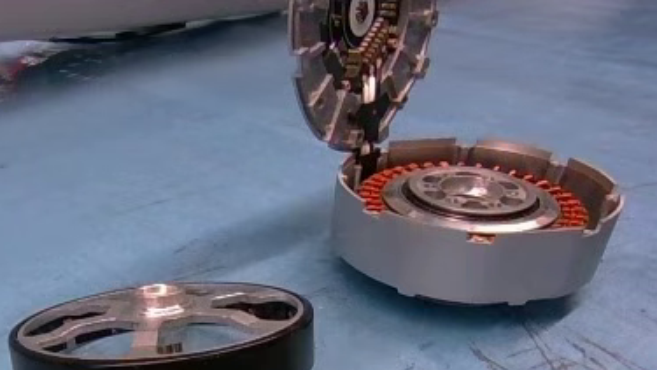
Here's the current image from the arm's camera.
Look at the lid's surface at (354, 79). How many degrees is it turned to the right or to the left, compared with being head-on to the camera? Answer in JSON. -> {"direction": "right", "degrees": 26}
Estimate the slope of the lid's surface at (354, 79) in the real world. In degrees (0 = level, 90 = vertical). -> 83 degrees
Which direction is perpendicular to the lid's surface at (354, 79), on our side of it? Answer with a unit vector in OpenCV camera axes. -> (0.40, 0.24, -0.88)
